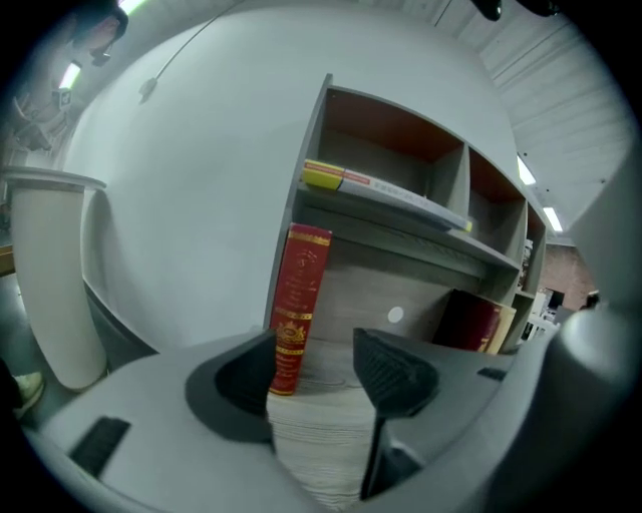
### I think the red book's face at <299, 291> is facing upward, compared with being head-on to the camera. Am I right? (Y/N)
N

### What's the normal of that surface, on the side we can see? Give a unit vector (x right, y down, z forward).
x=0.06, y=0.11, z=-0.99

